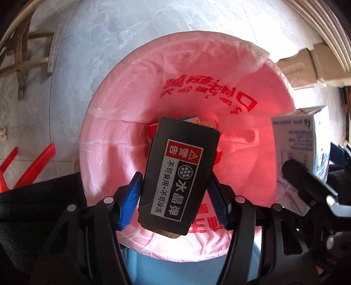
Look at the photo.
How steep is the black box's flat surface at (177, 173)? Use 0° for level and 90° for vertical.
15°
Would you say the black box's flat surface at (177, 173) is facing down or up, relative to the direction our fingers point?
up
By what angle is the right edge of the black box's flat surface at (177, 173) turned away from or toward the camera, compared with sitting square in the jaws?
7° toward
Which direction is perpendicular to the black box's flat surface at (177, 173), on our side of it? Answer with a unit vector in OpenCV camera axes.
(-0.11, 0.05, -0.99)
